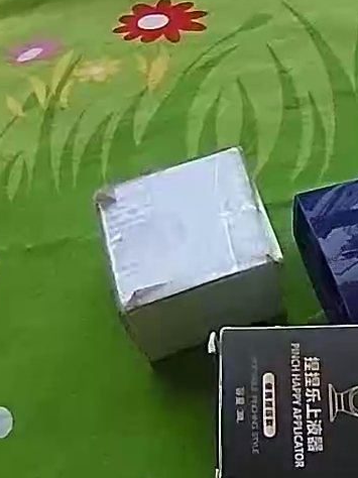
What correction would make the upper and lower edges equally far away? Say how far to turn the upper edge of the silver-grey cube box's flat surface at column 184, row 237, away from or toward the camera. Turn it 32° toward the camera.
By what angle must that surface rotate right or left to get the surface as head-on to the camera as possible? Turn it 10° right.
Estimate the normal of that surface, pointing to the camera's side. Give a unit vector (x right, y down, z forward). (-0.16, -0.52, -0.84)
